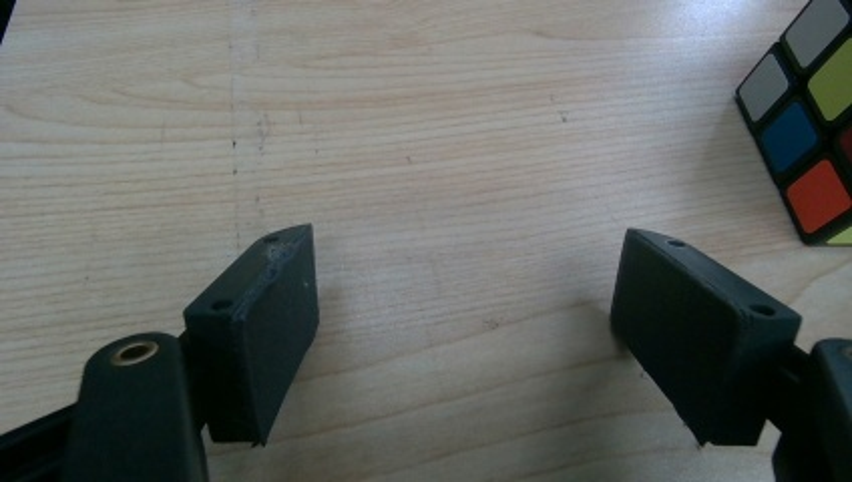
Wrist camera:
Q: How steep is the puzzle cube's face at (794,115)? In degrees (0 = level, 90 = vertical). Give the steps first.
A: Normal (right, down, forward): [-1.00, 0.00, -0.02]
Up: [0.01, -0.47, -0.89]
Result: 89°
